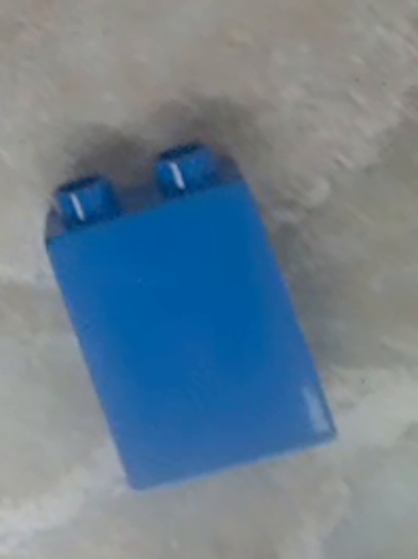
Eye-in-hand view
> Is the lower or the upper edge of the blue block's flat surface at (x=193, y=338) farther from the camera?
Lower.
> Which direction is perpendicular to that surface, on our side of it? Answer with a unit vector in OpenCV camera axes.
(0.07, 0.28, -0.96)
